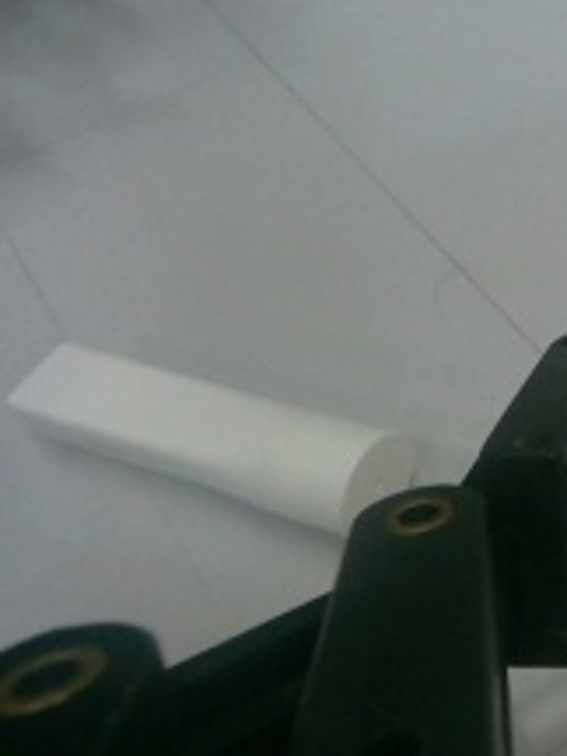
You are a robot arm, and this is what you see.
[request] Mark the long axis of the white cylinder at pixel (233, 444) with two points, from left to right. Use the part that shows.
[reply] (19, 383) and (404, 494)
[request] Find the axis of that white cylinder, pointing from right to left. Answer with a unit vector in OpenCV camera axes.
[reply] (-0.74, -0.24, 0.63)
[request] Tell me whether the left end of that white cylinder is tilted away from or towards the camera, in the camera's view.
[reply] Away.
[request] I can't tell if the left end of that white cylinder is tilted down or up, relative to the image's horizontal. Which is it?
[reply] Up.
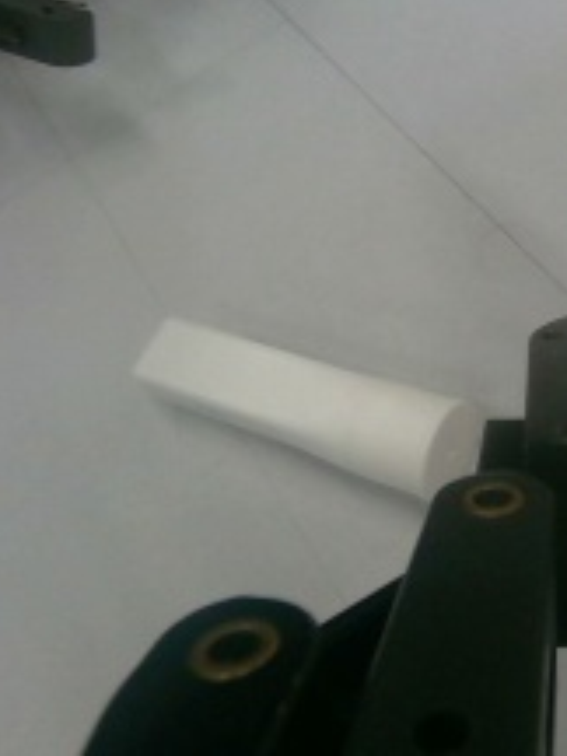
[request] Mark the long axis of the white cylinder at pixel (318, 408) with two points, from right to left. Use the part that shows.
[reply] (477, 460) and (142, 350)
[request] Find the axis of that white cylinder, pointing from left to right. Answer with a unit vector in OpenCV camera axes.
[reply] (0.75, 0.26, -0.61)
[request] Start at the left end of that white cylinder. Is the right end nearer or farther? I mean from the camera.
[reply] Nearer.
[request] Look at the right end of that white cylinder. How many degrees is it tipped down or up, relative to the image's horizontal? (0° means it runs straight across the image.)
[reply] Down by 18°.
